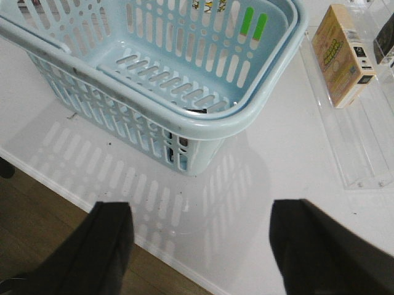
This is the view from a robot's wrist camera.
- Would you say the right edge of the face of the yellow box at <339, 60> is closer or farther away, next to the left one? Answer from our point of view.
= Closer.
